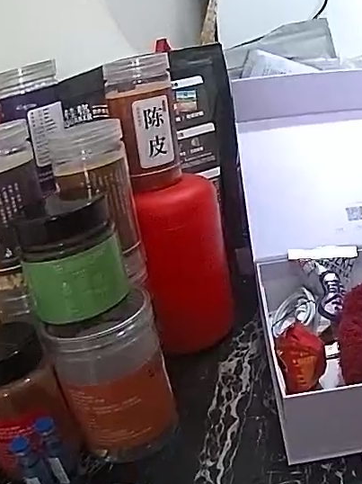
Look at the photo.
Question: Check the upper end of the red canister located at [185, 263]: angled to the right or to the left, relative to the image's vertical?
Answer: Left.

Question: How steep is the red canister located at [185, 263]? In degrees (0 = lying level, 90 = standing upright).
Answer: 87°.

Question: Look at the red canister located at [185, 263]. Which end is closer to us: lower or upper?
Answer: Upper.

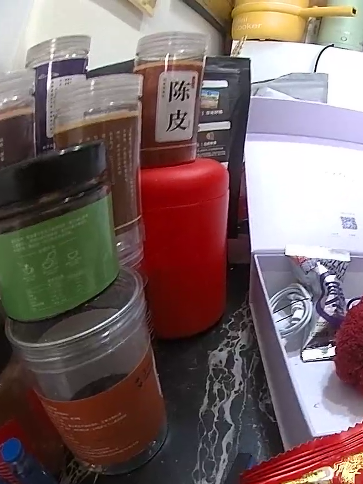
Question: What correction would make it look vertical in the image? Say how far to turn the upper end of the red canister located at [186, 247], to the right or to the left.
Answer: 0°.

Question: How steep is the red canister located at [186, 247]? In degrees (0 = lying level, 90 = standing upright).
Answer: 87°.

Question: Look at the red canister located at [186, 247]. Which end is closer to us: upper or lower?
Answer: Upper.

